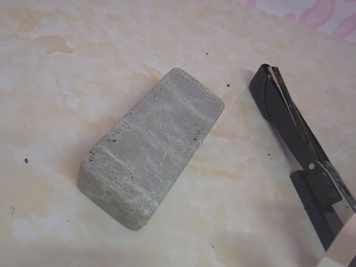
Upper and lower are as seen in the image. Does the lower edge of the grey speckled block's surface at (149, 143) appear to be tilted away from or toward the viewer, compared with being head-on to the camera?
toward
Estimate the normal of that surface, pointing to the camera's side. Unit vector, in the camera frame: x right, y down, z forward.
x=0.41, y=-0.63, z=-0.66
